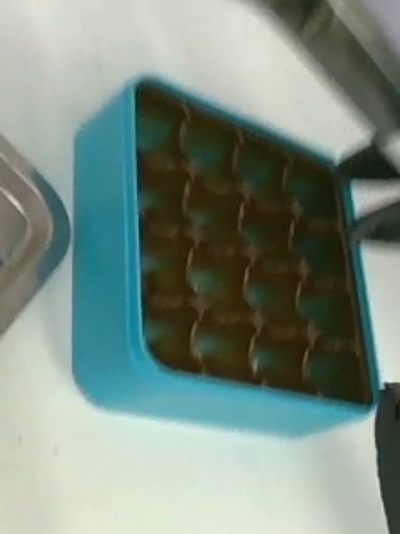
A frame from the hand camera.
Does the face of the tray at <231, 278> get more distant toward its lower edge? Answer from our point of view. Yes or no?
No
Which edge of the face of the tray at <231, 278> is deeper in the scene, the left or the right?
The right edge
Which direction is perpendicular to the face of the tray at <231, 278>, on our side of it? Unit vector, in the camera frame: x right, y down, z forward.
[0.61, -0.37, -0.70]
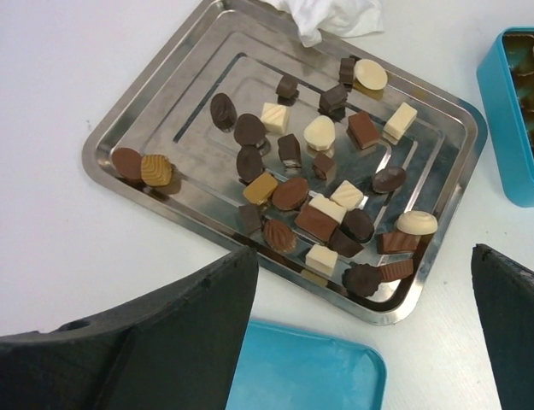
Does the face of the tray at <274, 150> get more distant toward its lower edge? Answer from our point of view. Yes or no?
No
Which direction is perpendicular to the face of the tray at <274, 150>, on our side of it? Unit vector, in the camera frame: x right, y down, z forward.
[-0.14, -0.28, -0.95]
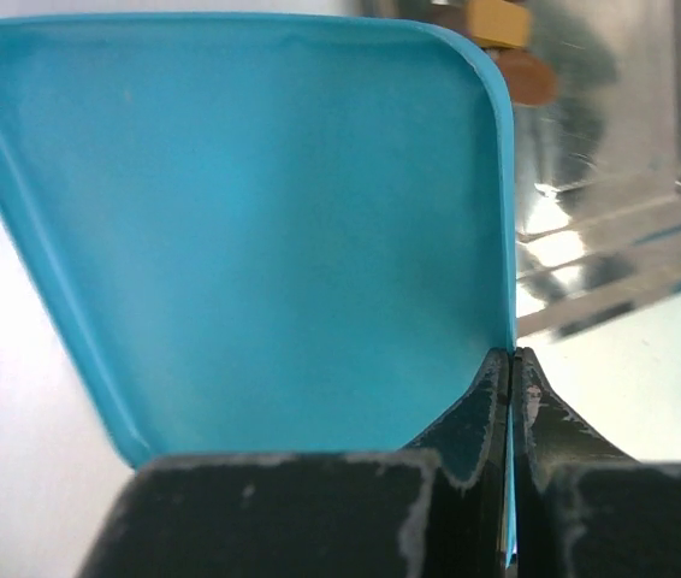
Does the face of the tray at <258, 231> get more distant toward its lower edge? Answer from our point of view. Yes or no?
Yes
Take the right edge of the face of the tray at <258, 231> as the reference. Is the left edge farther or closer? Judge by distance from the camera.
Farther
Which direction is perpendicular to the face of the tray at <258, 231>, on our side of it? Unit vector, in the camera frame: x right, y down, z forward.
[-0.47, 0.42, -0.78]
